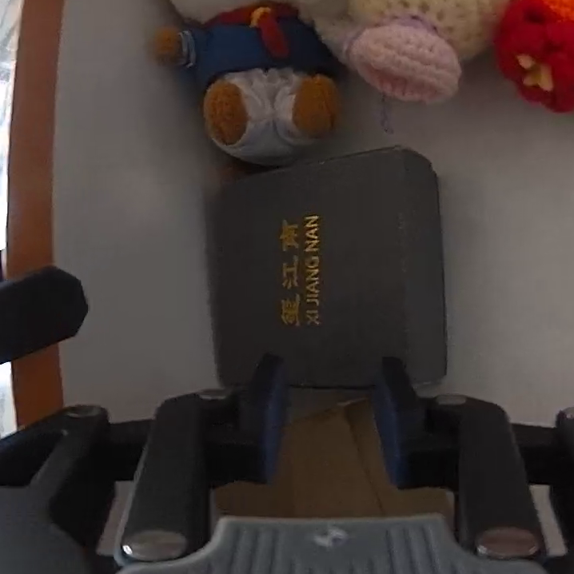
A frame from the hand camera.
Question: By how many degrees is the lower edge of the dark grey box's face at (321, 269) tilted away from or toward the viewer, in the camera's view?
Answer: 8° toward

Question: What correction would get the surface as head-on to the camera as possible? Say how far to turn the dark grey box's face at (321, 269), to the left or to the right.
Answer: Turn it 31° right

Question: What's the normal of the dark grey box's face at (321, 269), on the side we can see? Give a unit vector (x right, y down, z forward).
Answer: x=-0.56, y=-0.09, z=-0.82

